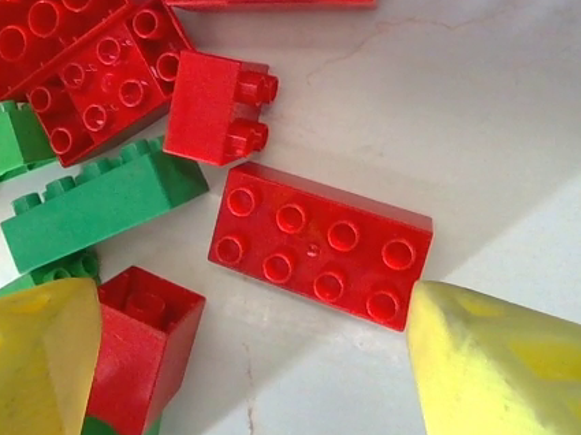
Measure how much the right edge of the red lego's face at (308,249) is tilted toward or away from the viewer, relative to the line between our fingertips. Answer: toward the viewer by 16°
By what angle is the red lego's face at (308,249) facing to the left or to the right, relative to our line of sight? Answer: to the left by 10°
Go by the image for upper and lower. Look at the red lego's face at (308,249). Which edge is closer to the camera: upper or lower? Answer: the upper edge
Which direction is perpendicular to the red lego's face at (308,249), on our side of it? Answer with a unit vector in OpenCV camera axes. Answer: [-0.20, 0.20, -0.96]
